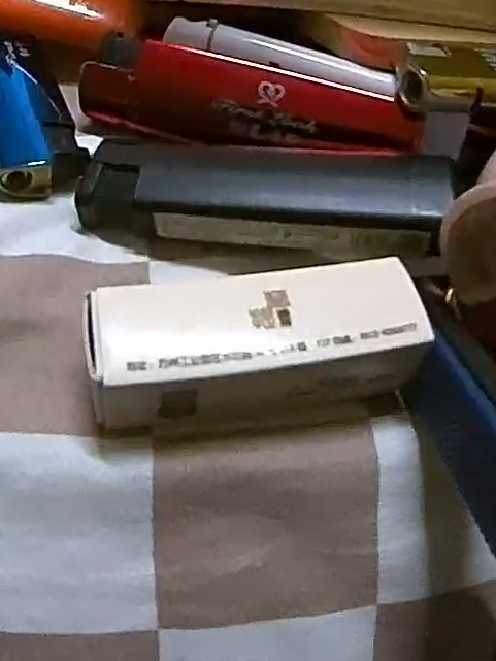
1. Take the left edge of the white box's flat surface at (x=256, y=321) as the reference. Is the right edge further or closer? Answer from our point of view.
further
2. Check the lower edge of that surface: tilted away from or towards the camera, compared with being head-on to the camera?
towards the camera
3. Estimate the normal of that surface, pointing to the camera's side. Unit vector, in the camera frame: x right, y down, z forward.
[0.16, -0.43, -0.89]
